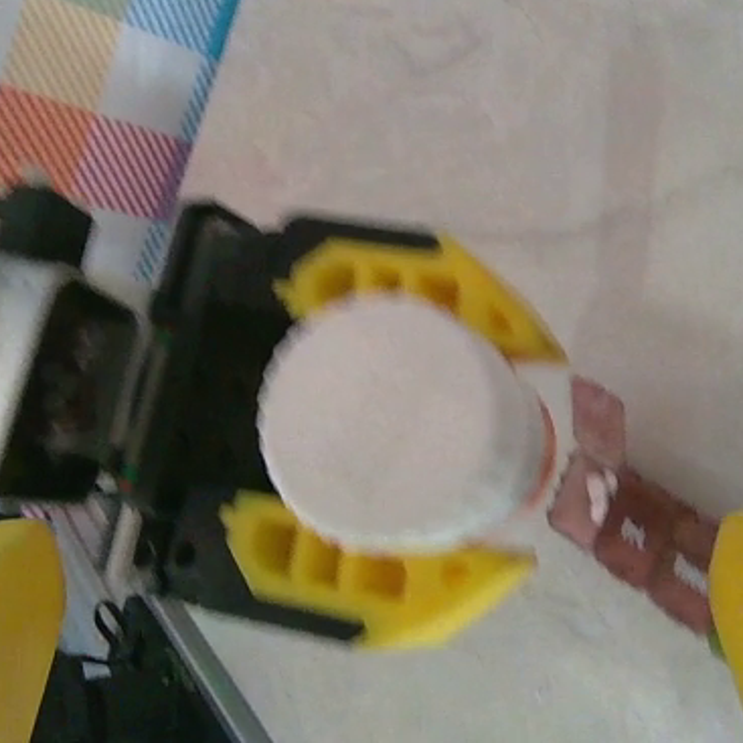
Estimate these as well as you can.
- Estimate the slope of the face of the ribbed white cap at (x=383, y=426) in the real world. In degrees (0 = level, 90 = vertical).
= 35°
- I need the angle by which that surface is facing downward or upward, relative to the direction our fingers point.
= 42° up
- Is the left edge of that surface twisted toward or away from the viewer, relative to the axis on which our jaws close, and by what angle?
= 12° away
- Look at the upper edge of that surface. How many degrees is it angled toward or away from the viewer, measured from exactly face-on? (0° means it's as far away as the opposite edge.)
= 4° away
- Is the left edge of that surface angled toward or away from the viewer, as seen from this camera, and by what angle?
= 11° away
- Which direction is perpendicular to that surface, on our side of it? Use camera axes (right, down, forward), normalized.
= x=-0.21, y=-0.13, z=-0.97
